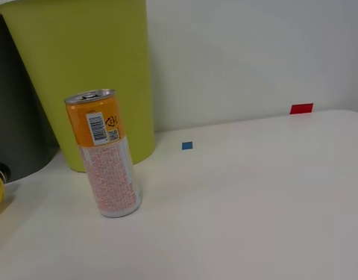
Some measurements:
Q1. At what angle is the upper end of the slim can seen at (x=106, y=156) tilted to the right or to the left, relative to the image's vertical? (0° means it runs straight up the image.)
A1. left by 18°

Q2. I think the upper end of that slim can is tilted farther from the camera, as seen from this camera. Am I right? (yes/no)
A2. no

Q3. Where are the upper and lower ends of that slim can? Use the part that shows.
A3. (x=85, y=92) and (x=124, y=215)

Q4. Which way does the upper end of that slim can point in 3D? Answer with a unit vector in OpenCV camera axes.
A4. [-0.16, -0.93, -0.33]

